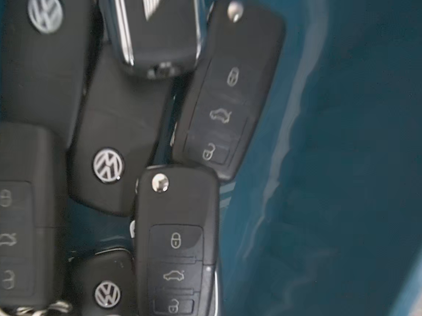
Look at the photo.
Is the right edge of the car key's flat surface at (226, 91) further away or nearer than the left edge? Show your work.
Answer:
Normal (right, down, forward): x=0.28, y=-0.08, z=-0.96
Result: Further away.
